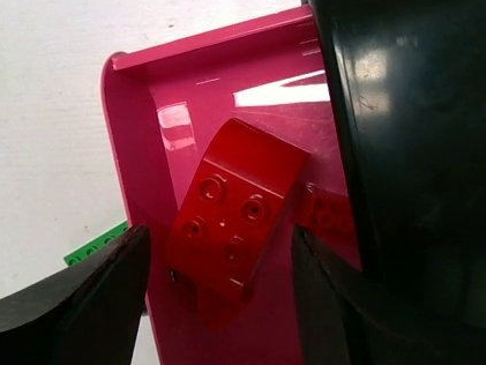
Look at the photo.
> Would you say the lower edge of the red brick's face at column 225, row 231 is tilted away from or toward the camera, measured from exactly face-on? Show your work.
Normal (right, down, forward): [-0.28, 0.14, -0.95]
Result: Away.
